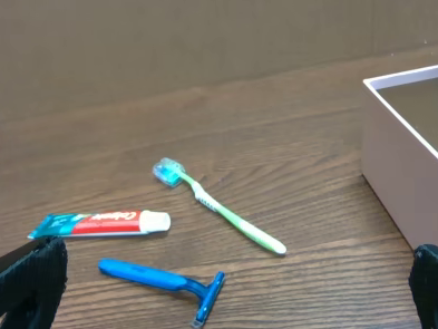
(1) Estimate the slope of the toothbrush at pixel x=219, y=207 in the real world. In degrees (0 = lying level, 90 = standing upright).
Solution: 0°.
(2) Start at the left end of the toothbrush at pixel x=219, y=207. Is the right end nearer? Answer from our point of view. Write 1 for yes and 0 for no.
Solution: 1
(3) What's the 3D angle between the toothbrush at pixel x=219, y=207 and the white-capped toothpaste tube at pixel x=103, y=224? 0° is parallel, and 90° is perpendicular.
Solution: 40°.
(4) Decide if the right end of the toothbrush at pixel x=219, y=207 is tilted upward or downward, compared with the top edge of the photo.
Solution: Down.
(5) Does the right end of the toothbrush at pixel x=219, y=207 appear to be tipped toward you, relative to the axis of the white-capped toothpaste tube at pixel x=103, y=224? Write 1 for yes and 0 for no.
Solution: 1
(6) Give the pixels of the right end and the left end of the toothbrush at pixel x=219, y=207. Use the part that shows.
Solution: x=283, y=256 and x=158, y=161
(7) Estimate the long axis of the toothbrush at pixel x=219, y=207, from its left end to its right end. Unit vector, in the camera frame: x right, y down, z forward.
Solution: (0.60, 0.37, -0.71)
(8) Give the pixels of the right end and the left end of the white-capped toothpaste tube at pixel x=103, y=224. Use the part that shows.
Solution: x=169, y=222 and x=29, y=227
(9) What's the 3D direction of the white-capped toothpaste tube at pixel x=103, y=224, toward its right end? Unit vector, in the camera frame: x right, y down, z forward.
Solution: (0.95, -0.08, -0.32)
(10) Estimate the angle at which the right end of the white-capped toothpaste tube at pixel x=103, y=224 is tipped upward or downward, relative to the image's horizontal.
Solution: Up by 2°.
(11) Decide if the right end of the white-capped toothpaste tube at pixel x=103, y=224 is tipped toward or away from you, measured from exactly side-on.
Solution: Toward.
